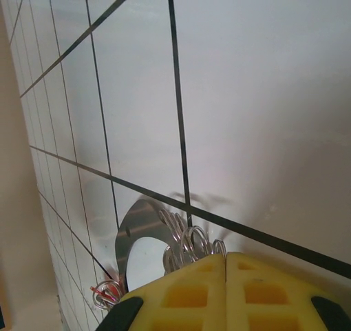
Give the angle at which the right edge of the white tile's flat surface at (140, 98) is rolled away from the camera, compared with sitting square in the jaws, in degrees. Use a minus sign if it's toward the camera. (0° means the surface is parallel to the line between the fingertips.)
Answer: -49
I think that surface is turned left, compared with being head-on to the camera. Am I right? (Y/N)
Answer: Y
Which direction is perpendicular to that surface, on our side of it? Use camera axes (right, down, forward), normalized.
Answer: (-0.85, 0.17, -0.50)
